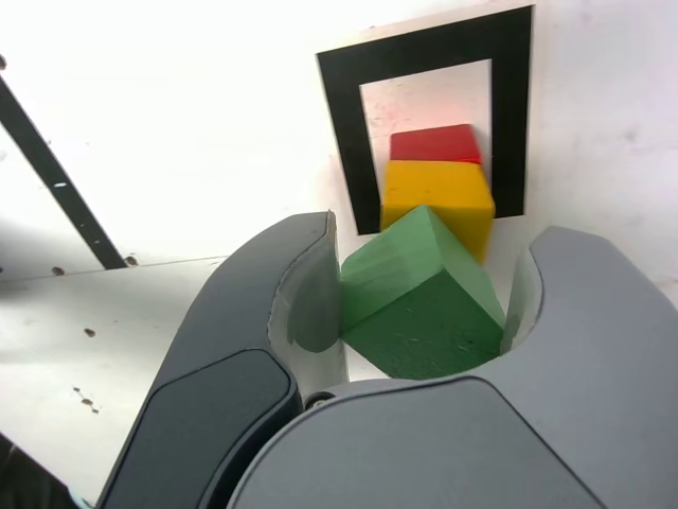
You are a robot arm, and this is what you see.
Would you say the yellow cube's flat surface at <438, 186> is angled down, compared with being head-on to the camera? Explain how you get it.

Normal (right, down, forward): (-0.03, -0.81, -0.58)
Result: no

